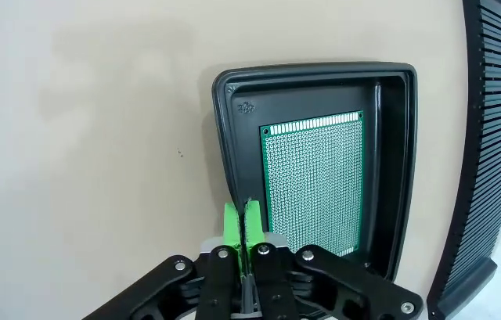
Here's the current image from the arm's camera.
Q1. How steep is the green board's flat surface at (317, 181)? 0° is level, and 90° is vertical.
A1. 2 degrees

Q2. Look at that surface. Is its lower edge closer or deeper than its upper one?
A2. deeper

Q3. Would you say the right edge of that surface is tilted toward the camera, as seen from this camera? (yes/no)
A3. no

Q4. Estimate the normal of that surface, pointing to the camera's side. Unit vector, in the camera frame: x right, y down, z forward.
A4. (0.30, 0.26, -0.92)

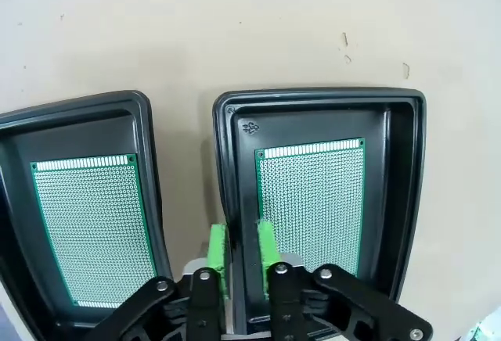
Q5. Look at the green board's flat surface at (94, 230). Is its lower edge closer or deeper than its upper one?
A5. deeper

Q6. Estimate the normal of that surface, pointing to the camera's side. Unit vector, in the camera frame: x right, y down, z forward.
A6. (0.16, 0.24, -0.96)

